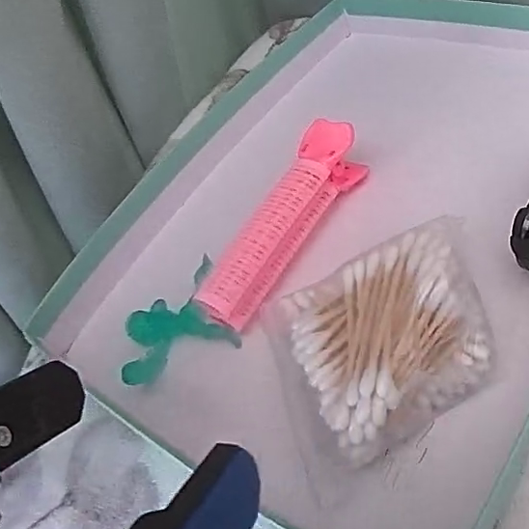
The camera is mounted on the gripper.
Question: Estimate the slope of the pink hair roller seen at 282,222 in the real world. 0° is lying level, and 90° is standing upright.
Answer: 3°

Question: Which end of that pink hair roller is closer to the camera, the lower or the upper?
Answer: Lower

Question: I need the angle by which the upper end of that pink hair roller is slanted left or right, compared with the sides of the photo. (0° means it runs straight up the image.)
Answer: Right by 35°

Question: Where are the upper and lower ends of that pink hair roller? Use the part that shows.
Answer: 353,125 and 216,323

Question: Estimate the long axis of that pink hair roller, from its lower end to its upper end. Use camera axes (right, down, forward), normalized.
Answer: x=0.53, y=-0.78, z=0.33

